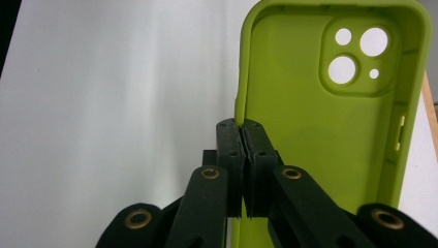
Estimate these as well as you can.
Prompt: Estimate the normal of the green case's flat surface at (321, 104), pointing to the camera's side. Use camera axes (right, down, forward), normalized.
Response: (-0.07, 0.16, -0.98)

